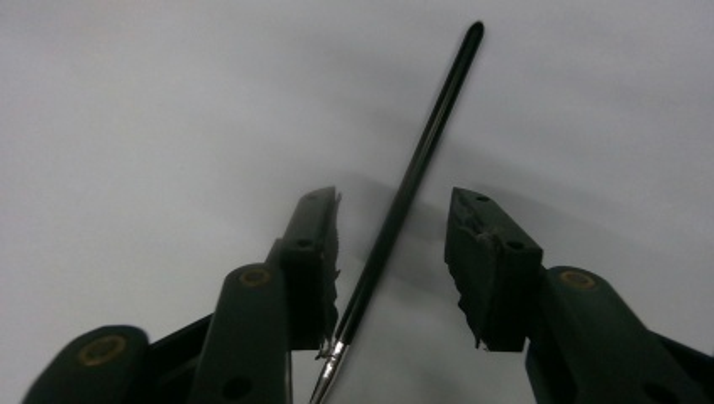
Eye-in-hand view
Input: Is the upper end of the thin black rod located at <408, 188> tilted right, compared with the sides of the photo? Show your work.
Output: Ends: upper <480, 22>; lower <341, 342>
Result: Yes.
